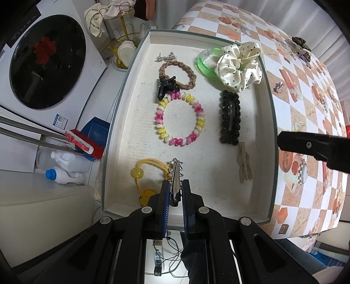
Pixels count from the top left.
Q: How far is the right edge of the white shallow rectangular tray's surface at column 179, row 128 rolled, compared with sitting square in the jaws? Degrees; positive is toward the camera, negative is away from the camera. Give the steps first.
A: Normal (right, down, forward): x=0.03, y=-0.20, z=-0.98
Line between the fingertips: x=1.00, y=0.01, z=0.00
Result: -2
